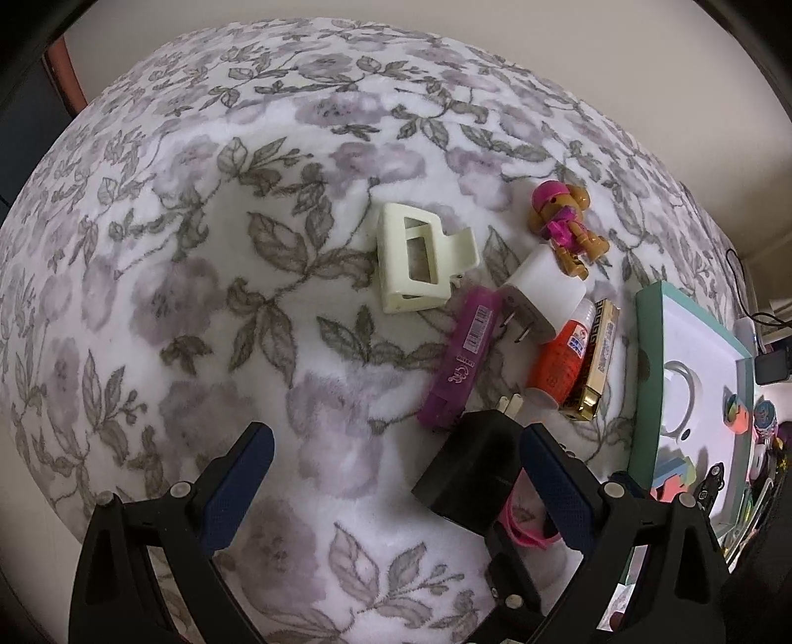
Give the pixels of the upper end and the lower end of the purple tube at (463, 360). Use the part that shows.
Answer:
(487, 288) and (436, 430)
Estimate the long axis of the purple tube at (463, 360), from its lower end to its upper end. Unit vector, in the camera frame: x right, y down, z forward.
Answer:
x=0.39, y=-0.87, z=0.30
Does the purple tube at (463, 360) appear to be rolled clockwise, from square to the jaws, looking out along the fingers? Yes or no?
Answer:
yes
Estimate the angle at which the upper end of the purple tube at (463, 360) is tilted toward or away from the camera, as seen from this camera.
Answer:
16° away from the camera
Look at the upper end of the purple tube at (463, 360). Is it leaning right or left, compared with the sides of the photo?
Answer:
right
